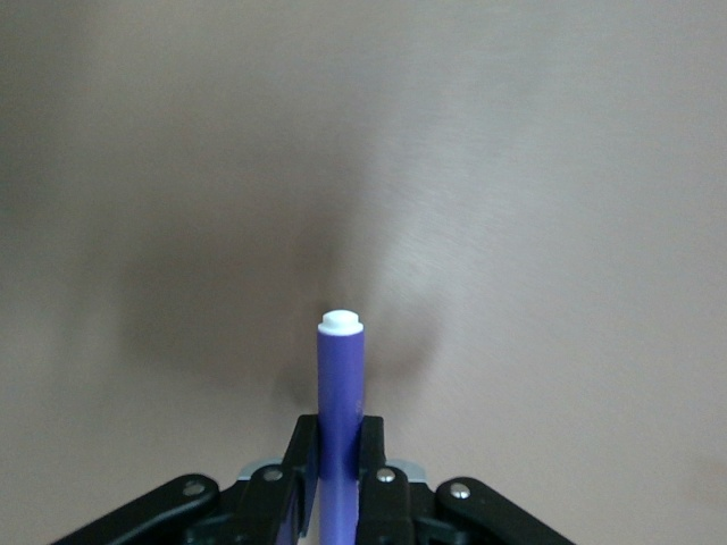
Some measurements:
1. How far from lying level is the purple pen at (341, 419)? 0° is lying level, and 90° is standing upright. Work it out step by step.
Ends: upper (344, 310); lower (337, 544)
Axis, lower to upper (right, down, forward): [0.03, -0.99, -0.10]
Up: [0.04, 0.13, -0.99]
Result: 1 deg
